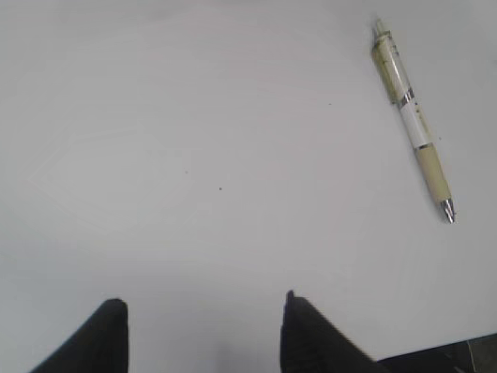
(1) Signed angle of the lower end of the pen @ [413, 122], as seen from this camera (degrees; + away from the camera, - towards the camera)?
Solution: -6
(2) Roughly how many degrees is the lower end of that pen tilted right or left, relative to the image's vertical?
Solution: 22° right.
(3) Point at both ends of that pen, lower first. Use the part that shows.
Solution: [453, 222] and [373, 22]
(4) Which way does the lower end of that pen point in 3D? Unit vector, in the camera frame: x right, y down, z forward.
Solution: x=0.34, y=0.94, z=-0.10
